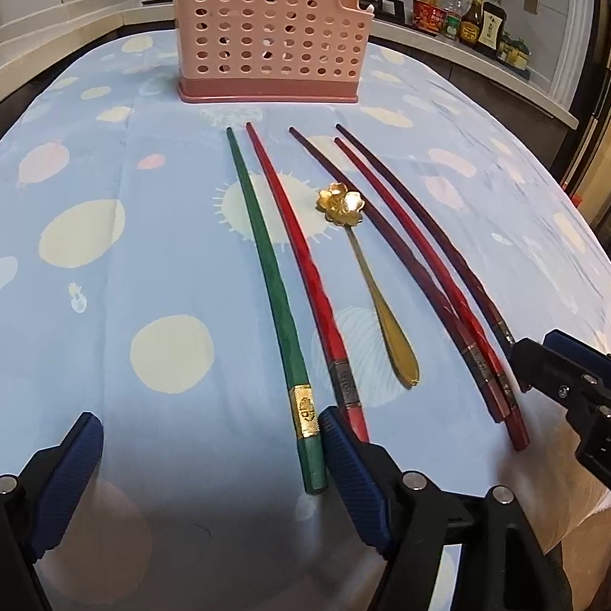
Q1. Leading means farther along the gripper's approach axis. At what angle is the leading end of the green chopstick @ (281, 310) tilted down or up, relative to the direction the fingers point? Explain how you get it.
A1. Ends: upper (228, 128); lower (318, 494)
Axis, lower to upper (right, down, forward): (-0.24, -0.82, 0.52)
Fingers: (-0.29, -0.22, 0.93)
Result: up by 42°

